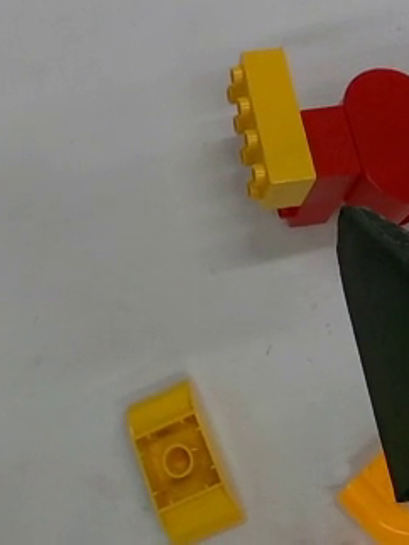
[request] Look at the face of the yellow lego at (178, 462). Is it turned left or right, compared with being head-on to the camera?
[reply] left
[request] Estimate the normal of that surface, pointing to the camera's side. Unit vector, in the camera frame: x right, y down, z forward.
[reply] [-0.15, -0.29, -0.95]
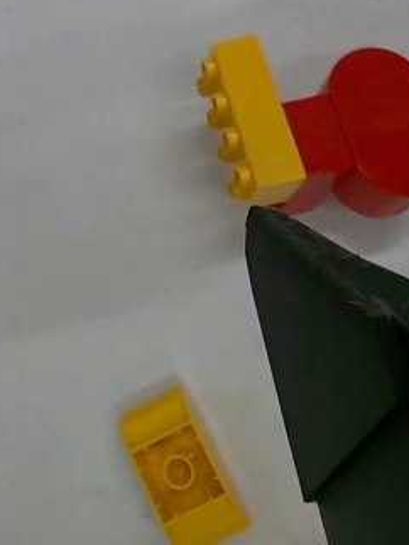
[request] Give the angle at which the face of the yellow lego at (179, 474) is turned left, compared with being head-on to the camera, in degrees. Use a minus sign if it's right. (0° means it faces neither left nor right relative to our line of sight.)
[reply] 8
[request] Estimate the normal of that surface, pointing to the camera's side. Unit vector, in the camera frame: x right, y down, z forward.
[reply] [-0.09, -0.17, -0.98]
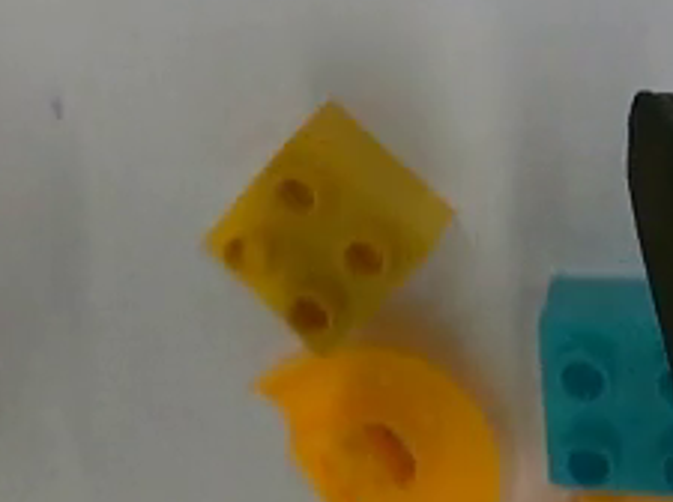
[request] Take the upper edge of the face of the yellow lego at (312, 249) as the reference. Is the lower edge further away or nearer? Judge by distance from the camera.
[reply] further away
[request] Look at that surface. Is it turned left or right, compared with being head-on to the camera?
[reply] left
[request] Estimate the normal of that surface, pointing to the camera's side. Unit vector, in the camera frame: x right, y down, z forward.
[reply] [-0.32, 0.35, -0.88]
